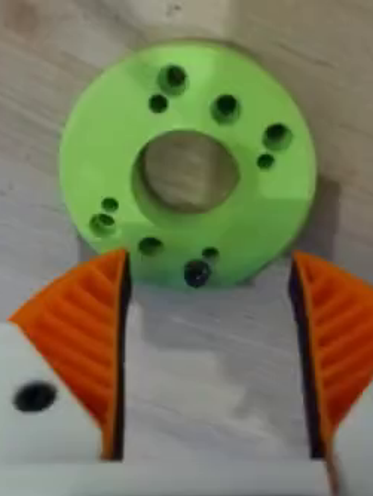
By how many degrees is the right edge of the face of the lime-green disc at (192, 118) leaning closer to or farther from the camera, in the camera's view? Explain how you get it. Normal (right, down, forward): [-0.03, 0.42, -0.91]
Result: Closer by 1°
